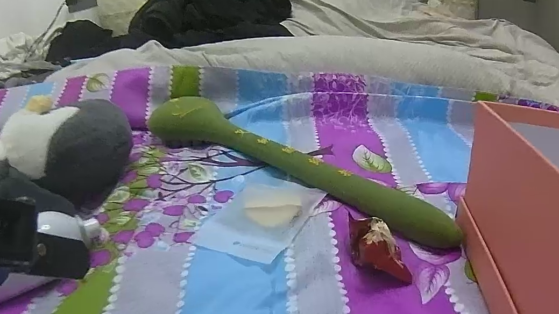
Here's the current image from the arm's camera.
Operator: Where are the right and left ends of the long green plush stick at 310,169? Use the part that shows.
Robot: 458,246 and 155,103
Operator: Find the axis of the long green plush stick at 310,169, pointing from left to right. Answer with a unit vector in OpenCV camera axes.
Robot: (0.68, 0.32, -0.66)
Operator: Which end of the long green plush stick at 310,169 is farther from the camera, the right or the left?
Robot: The left end
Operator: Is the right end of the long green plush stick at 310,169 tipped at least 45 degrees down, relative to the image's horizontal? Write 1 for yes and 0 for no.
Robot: 0
